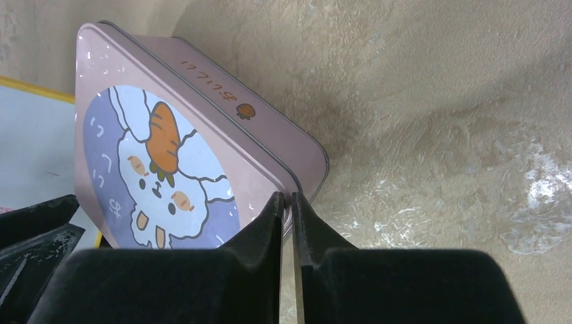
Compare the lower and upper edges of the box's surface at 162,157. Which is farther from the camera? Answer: lower
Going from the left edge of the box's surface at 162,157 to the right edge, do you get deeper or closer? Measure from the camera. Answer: closer
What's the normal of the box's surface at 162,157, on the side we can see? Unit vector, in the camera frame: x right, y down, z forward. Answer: [-0.49, 0.32, -0.81]
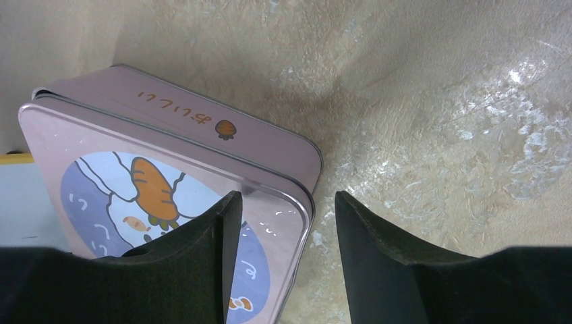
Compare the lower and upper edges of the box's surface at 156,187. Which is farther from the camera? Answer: lower
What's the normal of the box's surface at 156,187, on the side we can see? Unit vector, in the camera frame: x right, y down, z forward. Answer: [-0.28, 0.53, -0.80]
